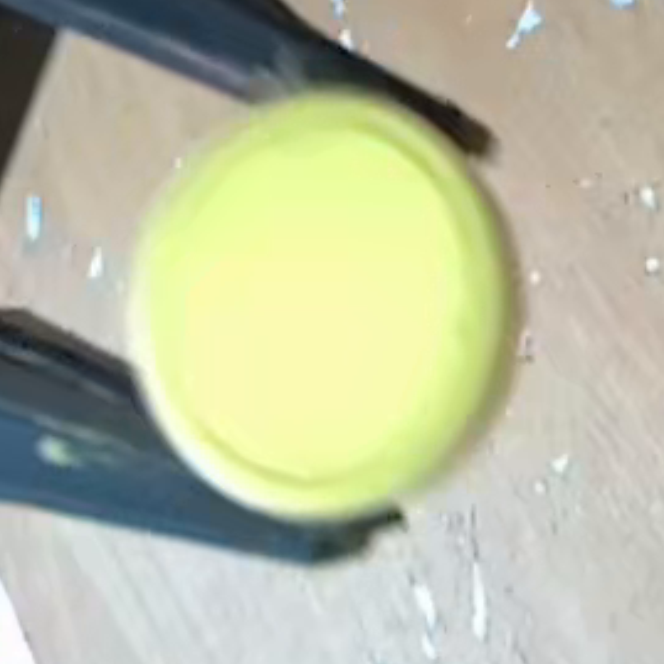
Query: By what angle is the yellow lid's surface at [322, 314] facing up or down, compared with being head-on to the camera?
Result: 2° down.
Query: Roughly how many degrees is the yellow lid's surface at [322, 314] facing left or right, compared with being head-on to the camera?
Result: 11° left.
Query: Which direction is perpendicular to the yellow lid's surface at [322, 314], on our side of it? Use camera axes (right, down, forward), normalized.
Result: [-0.18, 0.04, -0.98]
